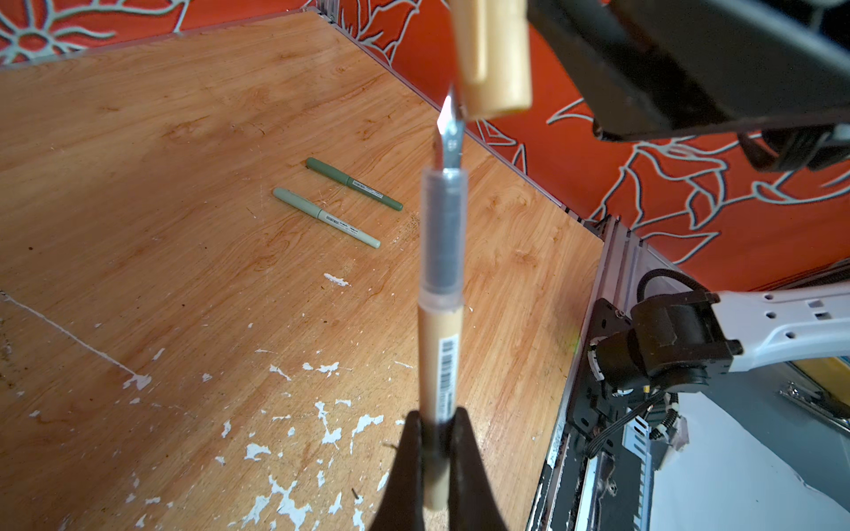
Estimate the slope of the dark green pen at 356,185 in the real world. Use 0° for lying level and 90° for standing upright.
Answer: 1 degree
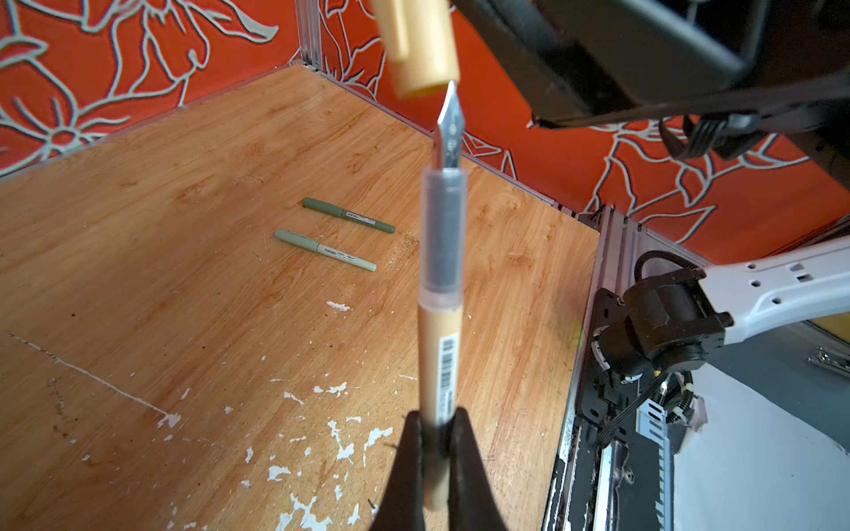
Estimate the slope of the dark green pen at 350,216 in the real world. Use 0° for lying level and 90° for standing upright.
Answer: 0 degrees
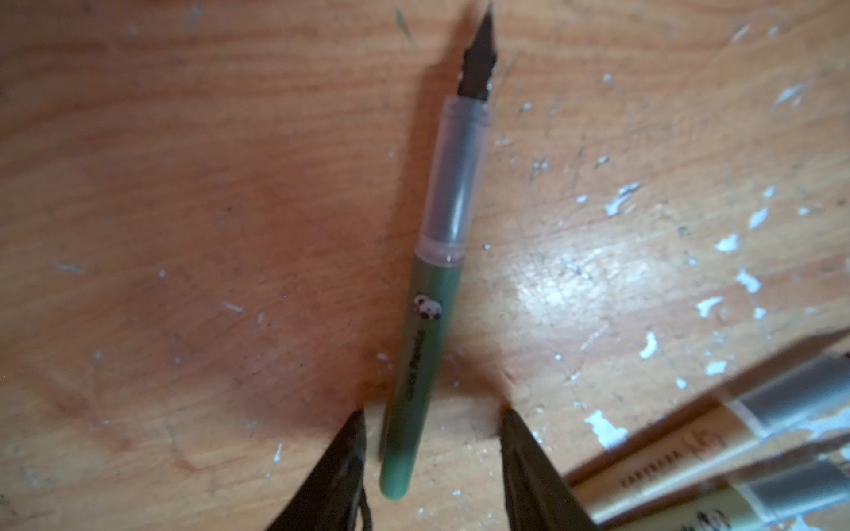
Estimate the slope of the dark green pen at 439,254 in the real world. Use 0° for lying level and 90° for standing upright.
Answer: 4 degrees
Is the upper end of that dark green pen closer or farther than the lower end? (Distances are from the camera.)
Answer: closer
